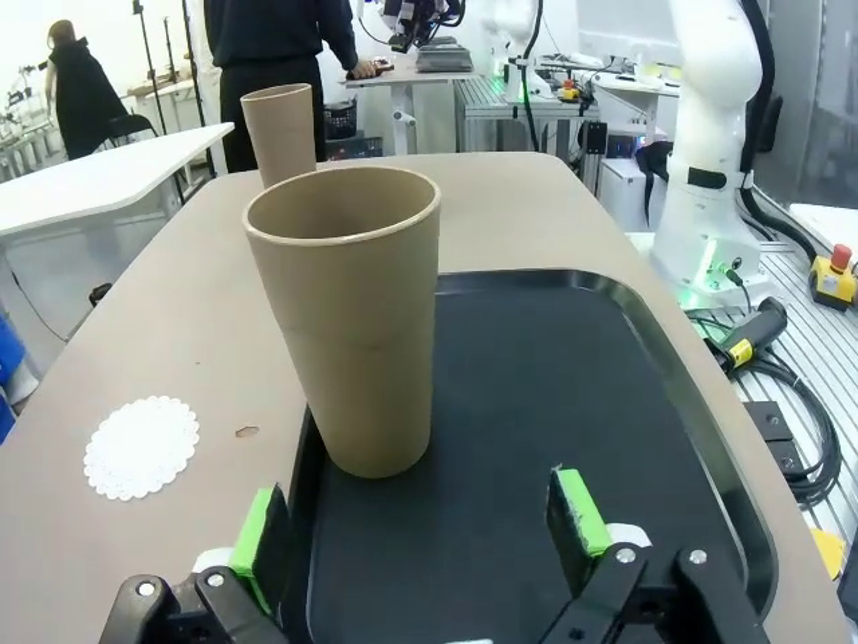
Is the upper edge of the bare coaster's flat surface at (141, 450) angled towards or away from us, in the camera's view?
away from us
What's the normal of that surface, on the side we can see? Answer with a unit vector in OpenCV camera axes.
x=-0.04, y=-0.80, z=-0.59
